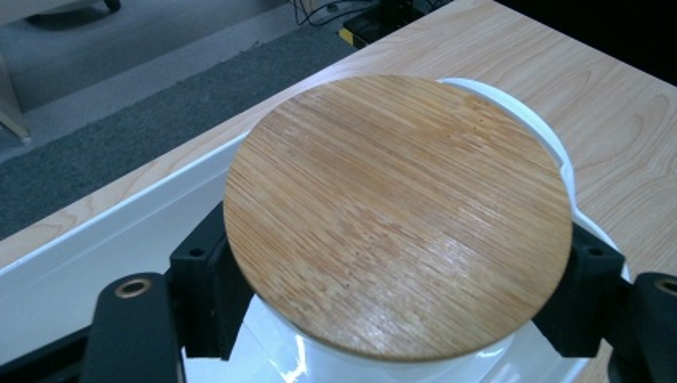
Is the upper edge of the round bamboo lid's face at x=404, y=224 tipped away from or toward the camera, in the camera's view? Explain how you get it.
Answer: Normal (right, down, forward): [-0.02, -0.52, -0.85]
Result: away
